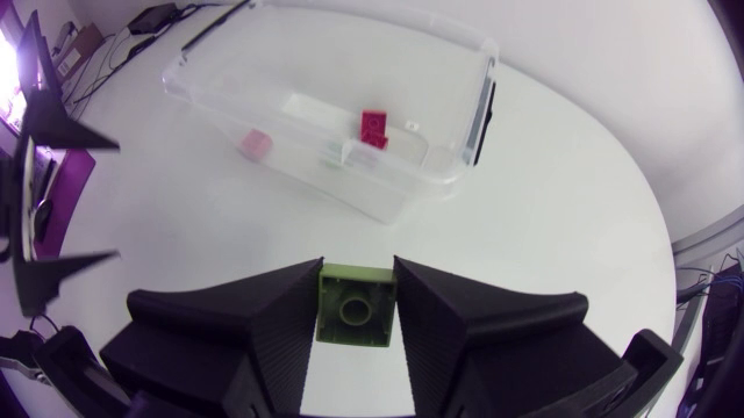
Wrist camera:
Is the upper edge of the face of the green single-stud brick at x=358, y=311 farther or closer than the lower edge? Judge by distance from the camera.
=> Closer
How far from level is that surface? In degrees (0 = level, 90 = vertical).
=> 27 deg
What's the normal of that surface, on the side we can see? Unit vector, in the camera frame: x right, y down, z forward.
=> [0.04, 0.13, -0.99]
